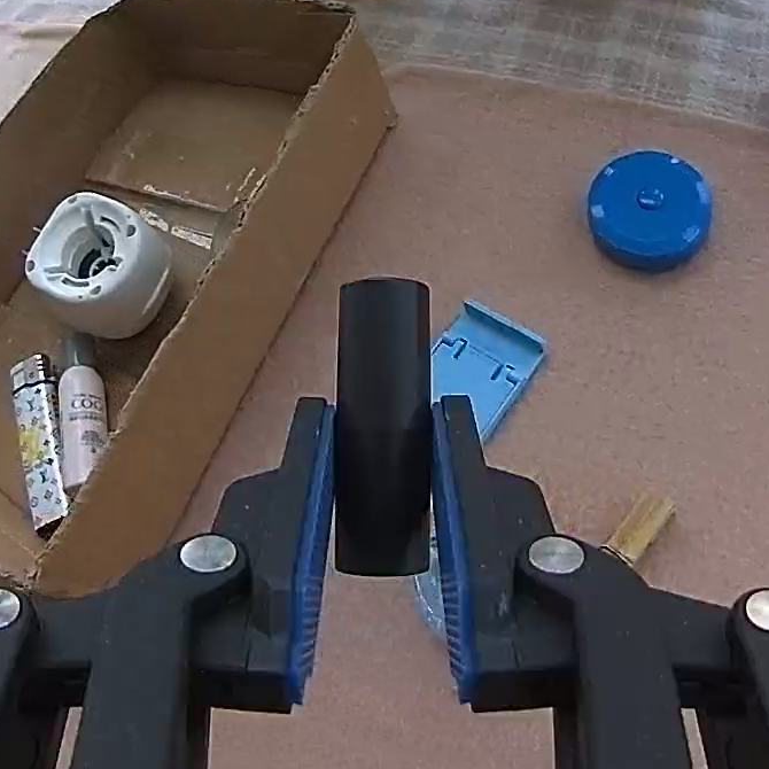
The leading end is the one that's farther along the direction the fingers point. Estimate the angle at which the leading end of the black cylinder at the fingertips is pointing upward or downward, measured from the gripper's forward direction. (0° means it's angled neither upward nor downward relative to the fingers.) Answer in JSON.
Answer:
{"direction": "up", "degrees": 59}
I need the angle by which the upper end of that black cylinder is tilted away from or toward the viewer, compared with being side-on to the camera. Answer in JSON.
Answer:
{"direction": "away", "degrees": 1}
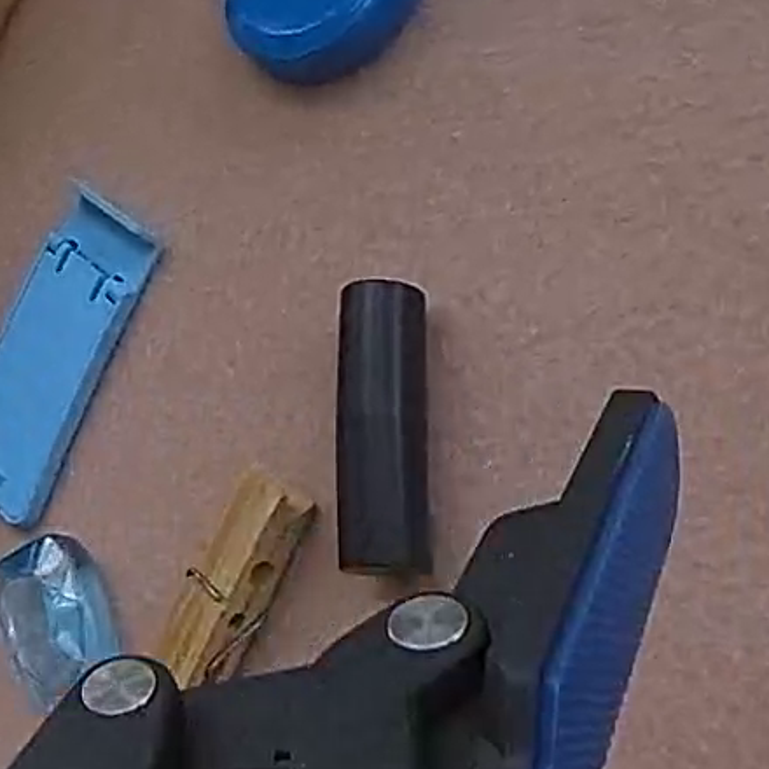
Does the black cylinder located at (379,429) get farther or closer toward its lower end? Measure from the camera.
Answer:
closer
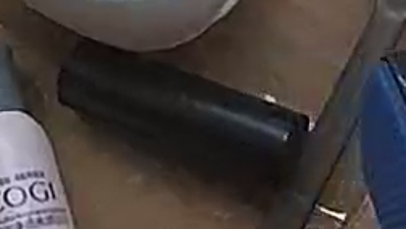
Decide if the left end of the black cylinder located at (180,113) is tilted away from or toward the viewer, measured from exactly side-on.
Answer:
away
